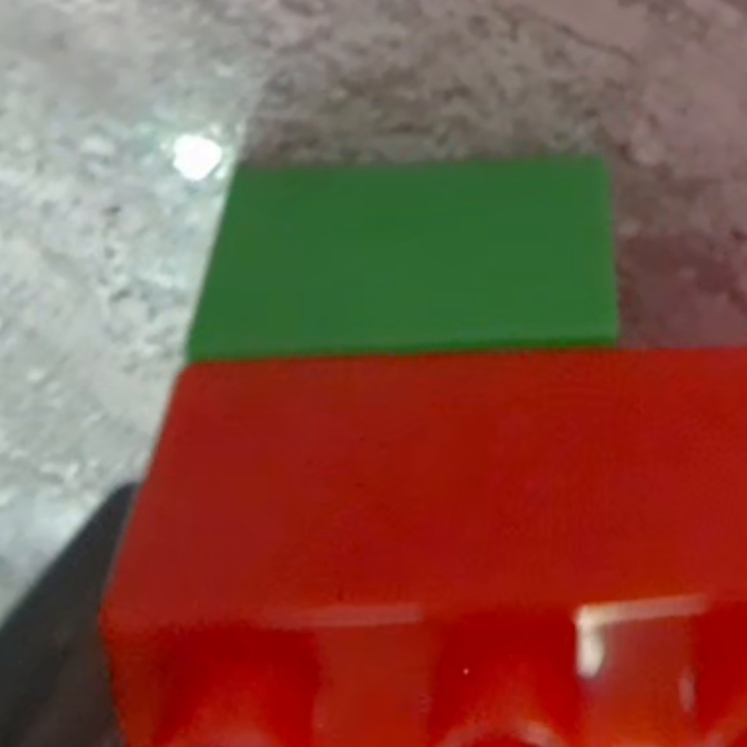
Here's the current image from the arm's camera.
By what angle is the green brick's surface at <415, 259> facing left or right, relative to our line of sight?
6 degrees left
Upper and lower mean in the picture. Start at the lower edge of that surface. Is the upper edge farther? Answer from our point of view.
yes
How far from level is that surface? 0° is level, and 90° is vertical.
87 degrees
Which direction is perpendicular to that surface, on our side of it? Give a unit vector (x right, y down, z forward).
x=-0.10, y=-0.65, z=-0.76
